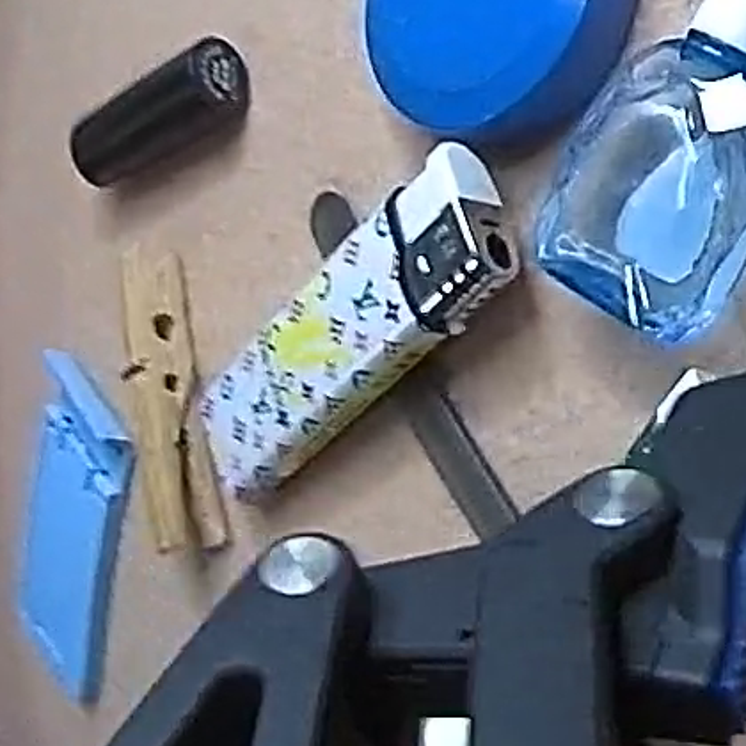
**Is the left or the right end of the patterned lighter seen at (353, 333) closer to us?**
right

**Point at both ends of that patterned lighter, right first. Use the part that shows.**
(509, 193) and (204, 475)

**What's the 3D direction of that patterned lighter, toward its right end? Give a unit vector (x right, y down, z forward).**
x=0.57, y=-0.48, z=-0.66

